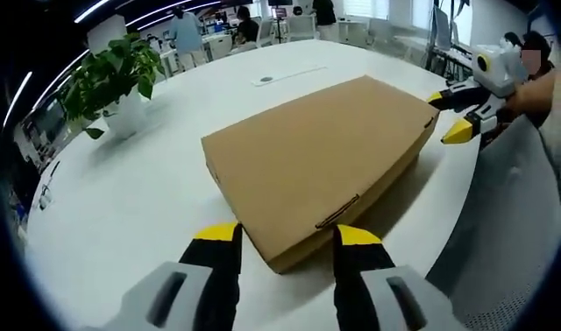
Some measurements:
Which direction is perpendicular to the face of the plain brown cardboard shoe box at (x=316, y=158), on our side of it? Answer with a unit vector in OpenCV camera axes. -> (-0.11, -0.67, -0.73)
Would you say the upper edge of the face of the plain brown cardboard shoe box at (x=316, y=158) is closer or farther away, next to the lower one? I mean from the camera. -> farther away
